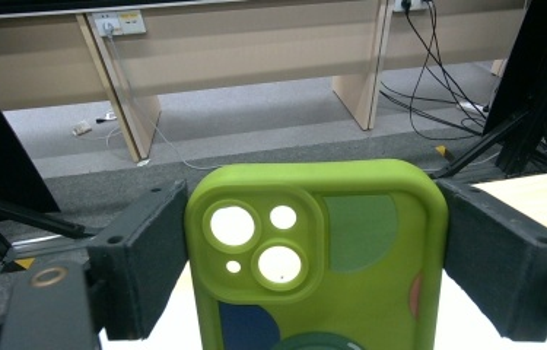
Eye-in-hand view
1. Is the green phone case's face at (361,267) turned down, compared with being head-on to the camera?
yes
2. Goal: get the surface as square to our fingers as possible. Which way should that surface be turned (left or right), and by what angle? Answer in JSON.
{"turn": "right", "degrees": 1}
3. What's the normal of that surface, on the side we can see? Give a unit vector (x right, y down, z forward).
x=-0.05, y=0.20, z=-0.98
